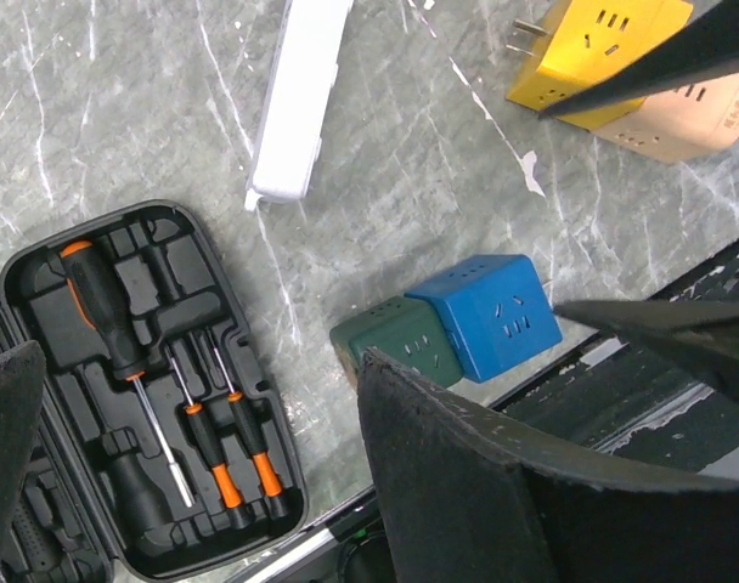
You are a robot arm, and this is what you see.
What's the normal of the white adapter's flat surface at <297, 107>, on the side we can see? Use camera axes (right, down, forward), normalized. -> (0.24, 0.12, -0.96)
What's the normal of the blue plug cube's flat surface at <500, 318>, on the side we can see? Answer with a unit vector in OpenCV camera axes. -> (0.29, 0.08, -0.95)
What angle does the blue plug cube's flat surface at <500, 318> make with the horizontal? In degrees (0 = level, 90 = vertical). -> 4 deg
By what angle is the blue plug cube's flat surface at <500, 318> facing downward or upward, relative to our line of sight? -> 8 deg down
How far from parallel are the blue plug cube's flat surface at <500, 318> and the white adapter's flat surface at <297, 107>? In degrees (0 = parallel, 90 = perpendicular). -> 3 deg
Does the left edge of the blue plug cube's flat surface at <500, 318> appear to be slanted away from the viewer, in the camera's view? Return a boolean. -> false
